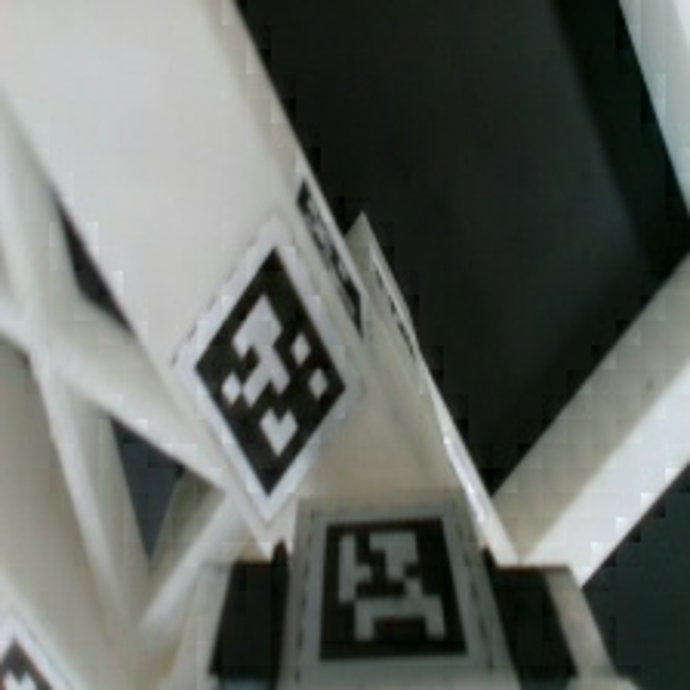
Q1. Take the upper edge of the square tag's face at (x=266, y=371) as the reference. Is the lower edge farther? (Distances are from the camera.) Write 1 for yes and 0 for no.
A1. 1

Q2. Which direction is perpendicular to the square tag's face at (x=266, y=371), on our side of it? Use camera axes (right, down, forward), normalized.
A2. (0.02, 0.33, -0.95)

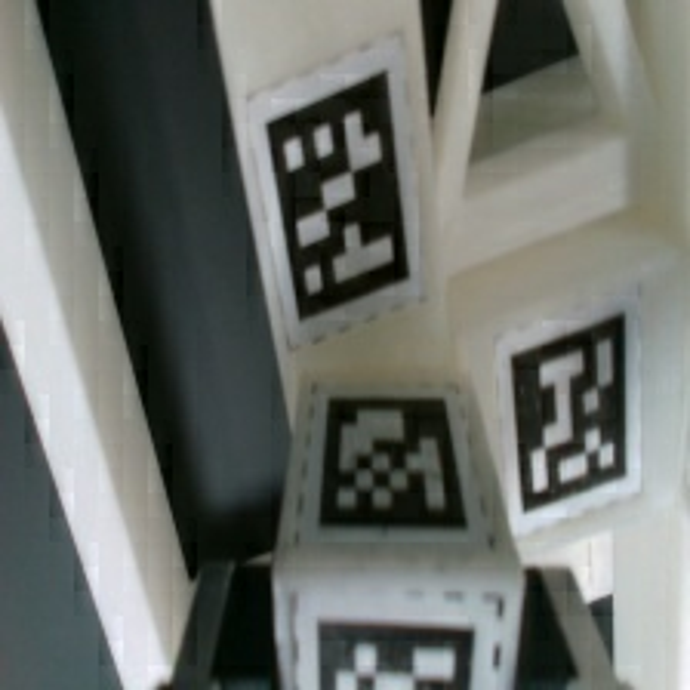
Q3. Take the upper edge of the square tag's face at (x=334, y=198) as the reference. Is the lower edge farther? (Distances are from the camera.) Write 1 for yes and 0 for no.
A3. 1

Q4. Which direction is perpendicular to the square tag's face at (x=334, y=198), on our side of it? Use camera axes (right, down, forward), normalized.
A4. (0.02, 0.44, -0.90)

